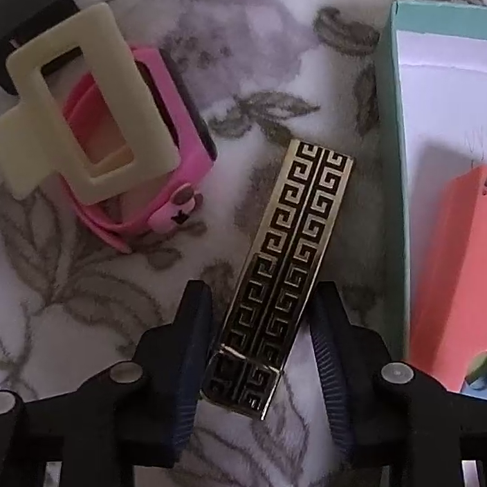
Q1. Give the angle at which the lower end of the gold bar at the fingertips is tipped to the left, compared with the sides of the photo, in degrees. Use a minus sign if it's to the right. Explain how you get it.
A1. Ends: lower (227, 408); upper (324, 147)
Result: 20

